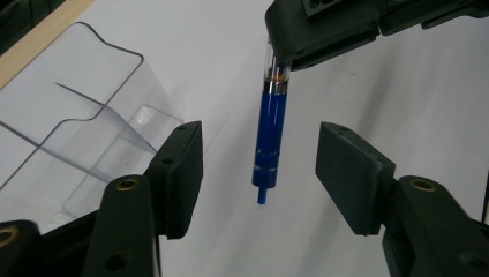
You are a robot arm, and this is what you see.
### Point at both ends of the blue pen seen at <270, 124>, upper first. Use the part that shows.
<280, 42> and <261, 204>

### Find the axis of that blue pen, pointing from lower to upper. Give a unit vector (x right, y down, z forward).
[0.10, -0.99, -0.12]

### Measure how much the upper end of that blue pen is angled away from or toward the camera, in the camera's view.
4 degrees toward

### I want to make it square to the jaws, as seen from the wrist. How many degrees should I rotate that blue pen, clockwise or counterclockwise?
Turn it 6 degrees counterclockwise

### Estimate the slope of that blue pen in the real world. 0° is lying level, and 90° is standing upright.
32 degrees

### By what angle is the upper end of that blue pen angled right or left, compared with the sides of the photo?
7 degrees right

